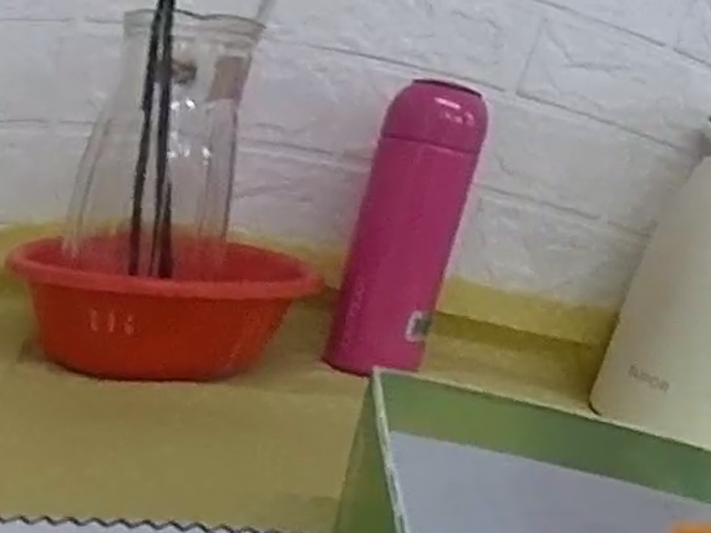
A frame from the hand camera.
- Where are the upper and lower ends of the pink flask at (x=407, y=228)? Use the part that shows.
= (x=449, y=81) and (x=369, y=377)
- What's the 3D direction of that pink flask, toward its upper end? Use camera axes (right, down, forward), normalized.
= [0.20, -0.97, -0.11]
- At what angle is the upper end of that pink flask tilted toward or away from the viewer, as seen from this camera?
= toward the viewer by 4°
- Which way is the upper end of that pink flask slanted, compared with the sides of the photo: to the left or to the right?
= to the right
